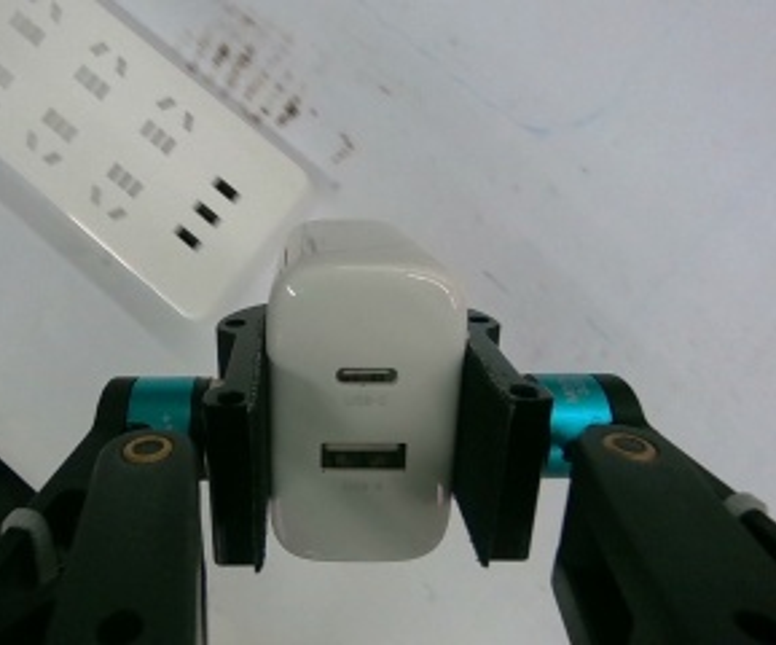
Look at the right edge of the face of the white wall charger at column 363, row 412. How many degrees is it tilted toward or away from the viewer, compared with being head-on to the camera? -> Away by 7 deg
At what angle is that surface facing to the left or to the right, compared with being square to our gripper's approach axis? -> Left by 1 deg
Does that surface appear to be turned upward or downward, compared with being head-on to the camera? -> Down
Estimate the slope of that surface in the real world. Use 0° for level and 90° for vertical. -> 15 deg
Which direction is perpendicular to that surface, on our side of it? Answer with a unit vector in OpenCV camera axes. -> (0.15, 0.26, -0.95)
